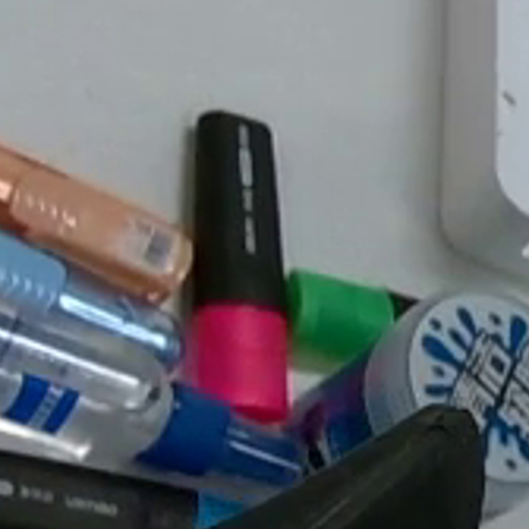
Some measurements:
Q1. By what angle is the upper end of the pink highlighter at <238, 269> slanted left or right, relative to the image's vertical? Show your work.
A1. Ends: upper <237, 111>; lower <239, 426>
Result: 0°

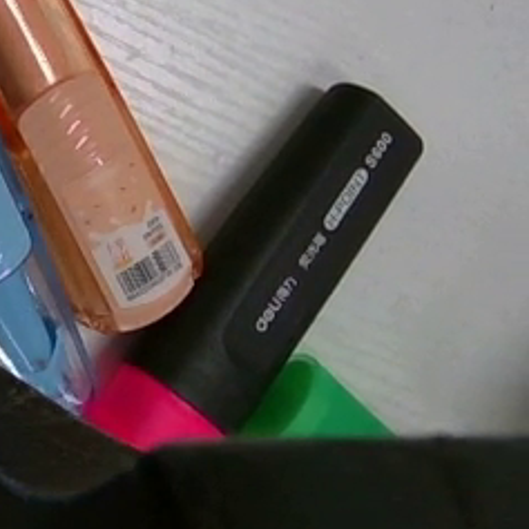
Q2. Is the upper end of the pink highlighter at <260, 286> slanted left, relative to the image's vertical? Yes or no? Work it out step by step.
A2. Ends: upper <386, 99>; lower <143, 460>
Result: no

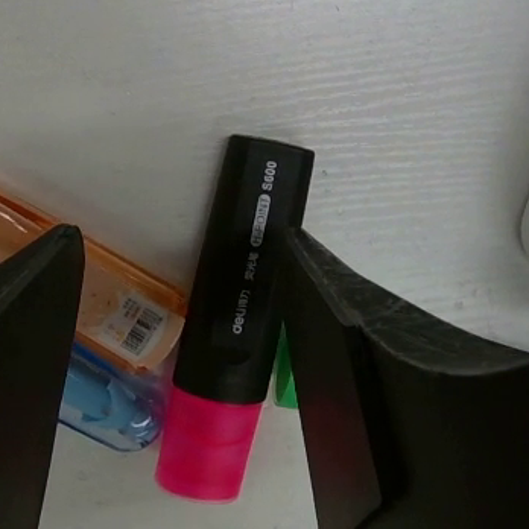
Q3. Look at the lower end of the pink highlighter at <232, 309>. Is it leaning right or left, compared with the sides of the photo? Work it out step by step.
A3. Ends: lower <193, 499>; upper <266, 139>
Result: left

